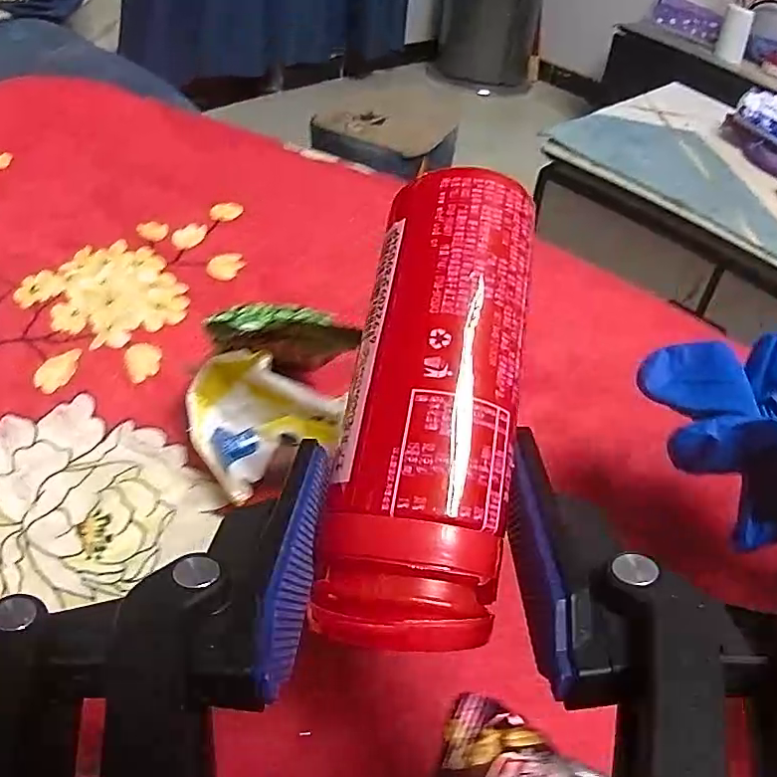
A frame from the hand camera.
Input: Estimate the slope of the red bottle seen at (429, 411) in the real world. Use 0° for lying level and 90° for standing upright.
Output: 23 degrees
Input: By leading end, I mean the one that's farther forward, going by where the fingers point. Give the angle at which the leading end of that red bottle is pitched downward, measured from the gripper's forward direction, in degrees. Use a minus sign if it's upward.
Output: -46
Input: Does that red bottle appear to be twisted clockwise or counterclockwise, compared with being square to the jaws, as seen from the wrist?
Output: CW
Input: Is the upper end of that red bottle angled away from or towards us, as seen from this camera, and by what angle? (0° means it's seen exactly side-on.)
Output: 23 degrees away
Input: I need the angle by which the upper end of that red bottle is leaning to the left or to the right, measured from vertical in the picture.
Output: 9 degrees right
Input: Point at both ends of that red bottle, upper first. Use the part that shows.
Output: (465, 167) and (390, 652)
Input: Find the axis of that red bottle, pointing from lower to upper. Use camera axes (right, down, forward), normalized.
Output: [0.17, -0.92, 0.36]
